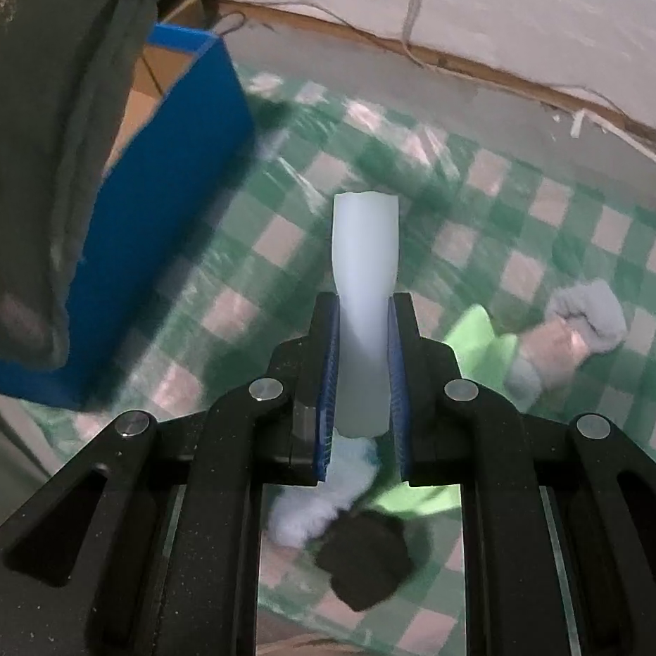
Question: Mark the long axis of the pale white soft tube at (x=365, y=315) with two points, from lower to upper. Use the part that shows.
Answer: (x=362, y=438) and (x=367, y=191)

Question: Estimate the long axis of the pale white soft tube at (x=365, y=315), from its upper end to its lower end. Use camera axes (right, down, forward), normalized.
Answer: (-0.02, 0.99, 0.13)

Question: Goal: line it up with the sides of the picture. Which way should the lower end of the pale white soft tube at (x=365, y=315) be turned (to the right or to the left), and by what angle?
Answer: Turn it 1° right

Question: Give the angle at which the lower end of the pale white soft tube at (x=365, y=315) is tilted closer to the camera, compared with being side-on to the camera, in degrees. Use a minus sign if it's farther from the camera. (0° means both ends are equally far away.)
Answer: -6

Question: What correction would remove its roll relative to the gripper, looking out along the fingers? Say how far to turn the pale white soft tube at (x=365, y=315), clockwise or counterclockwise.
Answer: Turn it 1° CCW

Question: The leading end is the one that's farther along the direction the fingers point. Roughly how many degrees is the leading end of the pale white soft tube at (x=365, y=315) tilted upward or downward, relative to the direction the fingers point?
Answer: 66° up

